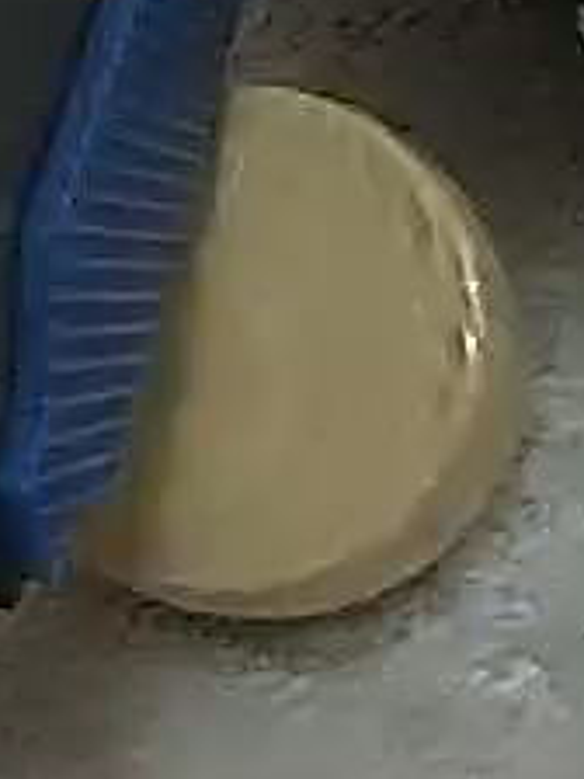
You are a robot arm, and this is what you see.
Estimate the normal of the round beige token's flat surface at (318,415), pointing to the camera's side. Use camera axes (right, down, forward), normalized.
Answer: x=-0.31, y=-0.15, z=-0.94
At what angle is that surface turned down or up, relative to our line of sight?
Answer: Up by 9°.
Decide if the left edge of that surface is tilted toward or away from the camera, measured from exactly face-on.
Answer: Away from the camera.
